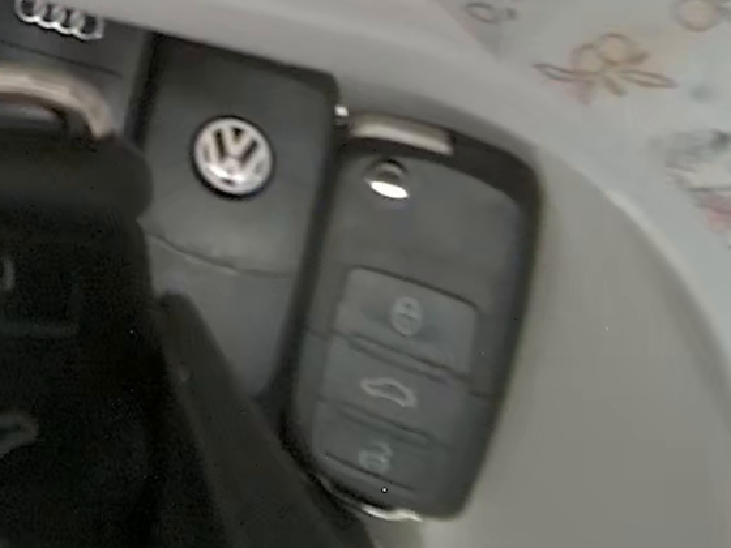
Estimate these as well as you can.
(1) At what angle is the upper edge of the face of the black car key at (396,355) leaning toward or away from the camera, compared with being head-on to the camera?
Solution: Toward by 36°
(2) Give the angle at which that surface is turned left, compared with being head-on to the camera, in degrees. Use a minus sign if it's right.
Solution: 3
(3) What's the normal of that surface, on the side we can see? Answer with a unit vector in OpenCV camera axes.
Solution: (-0.05, 0.54, -0.84)
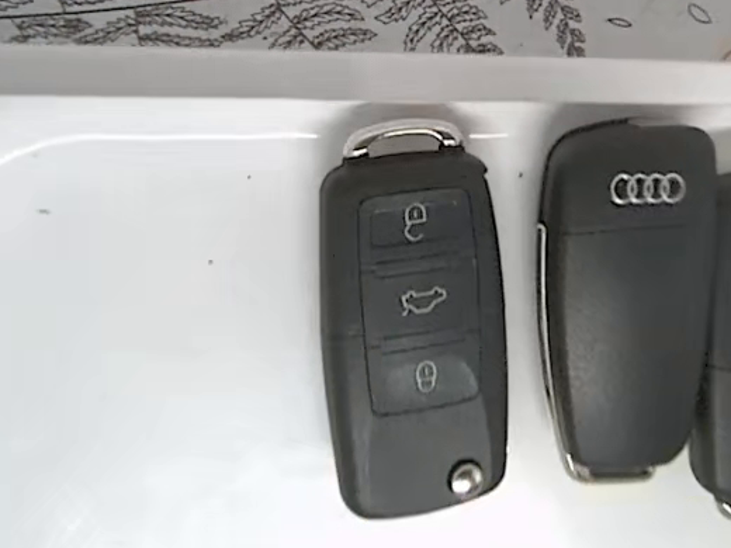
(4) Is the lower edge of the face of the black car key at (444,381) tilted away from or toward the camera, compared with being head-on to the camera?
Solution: Away
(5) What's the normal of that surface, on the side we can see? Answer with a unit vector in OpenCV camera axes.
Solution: (0.15, 0.27, -0.95)
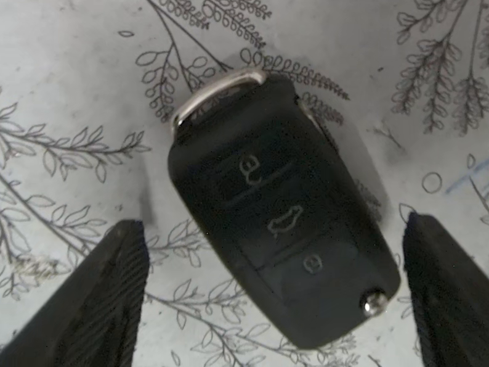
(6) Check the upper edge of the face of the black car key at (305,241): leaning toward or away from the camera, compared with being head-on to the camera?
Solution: Toward
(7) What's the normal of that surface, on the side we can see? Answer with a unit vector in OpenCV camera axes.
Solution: (0.09, 0.63, -0.77)
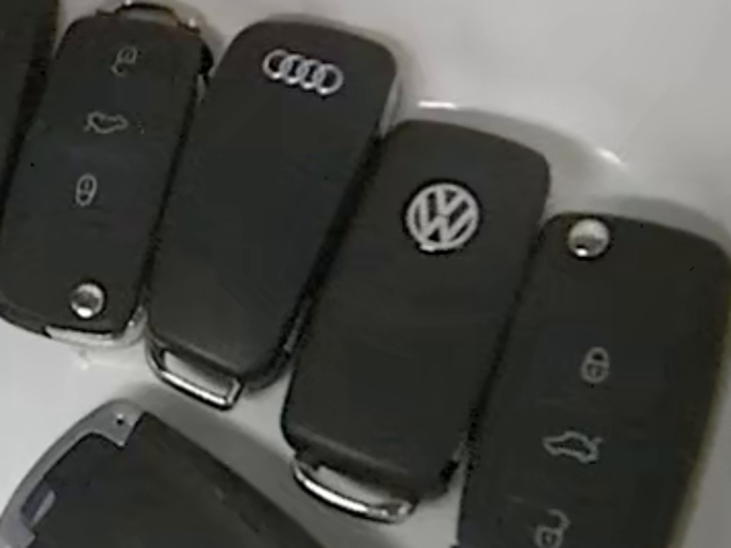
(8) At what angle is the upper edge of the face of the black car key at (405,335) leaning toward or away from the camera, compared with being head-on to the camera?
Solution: Away by 14°
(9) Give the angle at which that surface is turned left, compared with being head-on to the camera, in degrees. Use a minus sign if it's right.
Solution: 4
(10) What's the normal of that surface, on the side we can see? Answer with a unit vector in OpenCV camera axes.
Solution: (-0.09, -0.29, -0.95)
